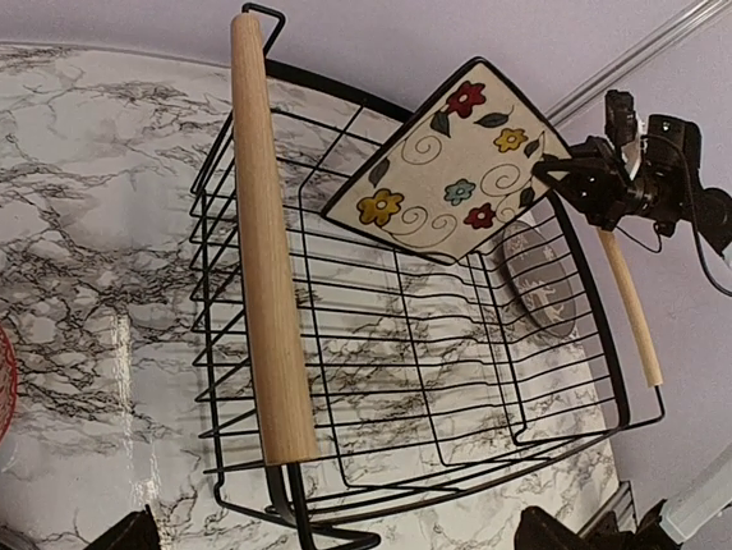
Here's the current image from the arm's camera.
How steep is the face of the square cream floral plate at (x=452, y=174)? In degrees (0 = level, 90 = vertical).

82°

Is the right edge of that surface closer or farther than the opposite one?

farther

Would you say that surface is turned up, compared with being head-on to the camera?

no

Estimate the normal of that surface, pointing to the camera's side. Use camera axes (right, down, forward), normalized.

[0.23, 0.83, -0.52]

